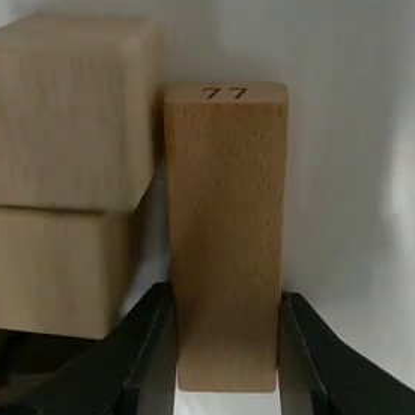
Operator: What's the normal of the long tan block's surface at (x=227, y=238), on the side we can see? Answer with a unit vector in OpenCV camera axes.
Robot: x=-0.08, y=0.44, z=-0.89
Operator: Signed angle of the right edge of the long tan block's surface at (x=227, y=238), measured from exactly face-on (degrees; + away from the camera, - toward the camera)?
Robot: -3
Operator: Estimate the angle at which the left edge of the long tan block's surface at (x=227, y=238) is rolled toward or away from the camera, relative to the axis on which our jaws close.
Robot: away by 3°
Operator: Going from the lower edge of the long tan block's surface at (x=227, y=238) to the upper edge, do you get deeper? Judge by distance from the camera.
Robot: no
